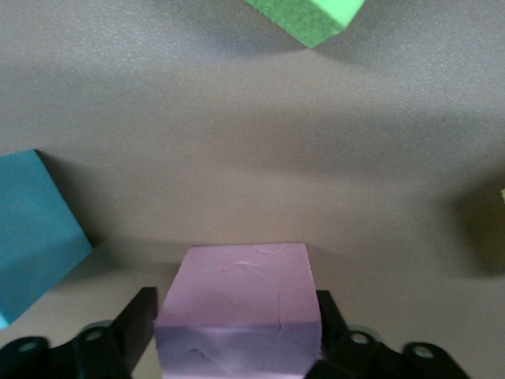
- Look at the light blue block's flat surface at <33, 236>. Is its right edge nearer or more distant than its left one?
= More distant
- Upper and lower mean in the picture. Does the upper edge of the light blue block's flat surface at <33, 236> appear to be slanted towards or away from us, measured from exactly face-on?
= Away from us
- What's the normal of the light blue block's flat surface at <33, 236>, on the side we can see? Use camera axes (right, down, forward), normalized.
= x=0.94, y=-0.32, z=-0.16
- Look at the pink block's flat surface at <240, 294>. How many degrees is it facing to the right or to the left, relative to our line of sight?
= 6 degrees to the left
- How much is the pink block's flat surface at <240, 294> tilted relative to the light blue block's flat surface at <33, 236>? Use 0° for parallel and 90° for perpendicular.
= 72 degrees
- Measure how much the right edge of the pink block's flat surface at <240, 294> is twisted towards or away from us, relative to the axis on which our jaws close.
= 1 degree towards us
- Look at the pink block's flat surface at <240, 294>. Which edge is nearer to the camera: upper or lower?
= The lower edge
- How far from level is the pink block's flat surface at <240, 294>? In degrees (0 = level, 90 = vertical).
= 90 degrees
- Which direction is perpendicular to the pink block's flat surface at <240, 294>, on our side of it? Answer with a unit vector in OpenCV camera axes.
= x=-0.05, y=-0.95, z=-0.32
